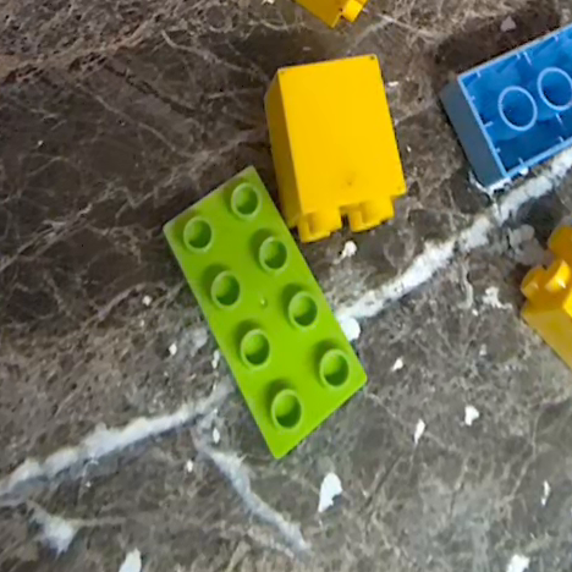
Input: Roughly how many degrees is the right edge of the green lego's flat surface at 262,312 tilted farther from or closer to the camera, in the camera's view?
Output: farther from the camera by 6 degrees
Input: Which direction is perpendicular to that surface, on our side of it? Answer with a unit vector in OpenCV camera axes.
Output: x=0.14, y=-0.06, z=-0.99
